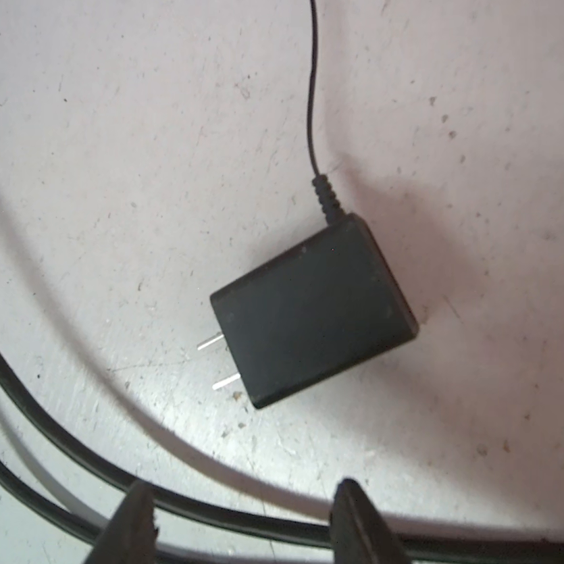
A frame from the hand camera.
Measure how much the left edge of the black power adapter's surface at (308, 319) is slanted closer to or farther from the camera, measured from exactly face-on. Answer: farther from the camera by 13°
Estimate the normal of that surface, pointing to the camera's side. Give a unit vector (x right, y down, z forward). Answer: (-0.28, 0.01, -0.96)
